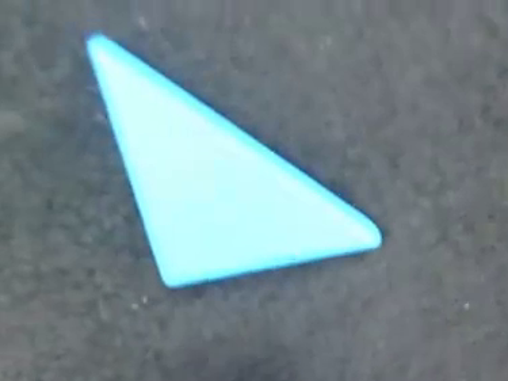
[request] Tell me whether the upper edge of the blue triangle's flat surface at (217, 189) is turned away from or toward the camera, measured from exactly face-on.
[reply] Toward
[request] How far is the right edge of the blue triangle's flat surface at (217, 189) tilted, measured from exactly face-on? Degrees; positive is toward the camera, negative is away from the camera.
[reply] 0
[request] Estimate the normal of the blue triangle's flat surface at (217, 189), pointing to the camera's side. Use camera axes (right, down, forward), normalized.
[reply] x=0.05, y=0.19, z=-0.98
